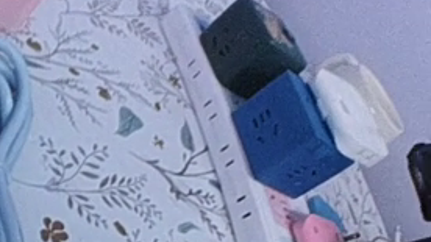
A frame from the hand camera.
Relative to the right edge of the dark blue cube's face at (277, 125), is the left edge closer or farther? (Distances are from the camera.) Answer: Farther.
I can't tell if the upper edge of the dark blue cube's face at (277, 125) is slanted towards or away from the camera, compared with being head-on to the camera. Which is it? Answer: Away.
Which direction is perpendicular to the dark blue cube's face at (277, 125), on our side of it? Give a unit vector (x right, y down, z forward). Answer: (-0.63, -0.26, -0.73)
